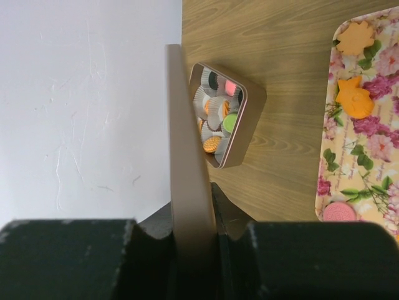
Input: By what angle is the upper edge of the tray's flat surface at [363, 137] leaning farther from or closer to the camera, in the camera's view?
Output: 5° closer
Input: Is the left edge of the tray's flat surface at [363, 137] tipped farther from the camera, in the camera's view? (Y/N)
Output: Y
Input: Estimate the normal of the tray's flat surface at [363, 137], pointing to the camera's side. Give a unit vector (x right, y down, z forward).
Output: [-0.84, 0.12, -0.53]
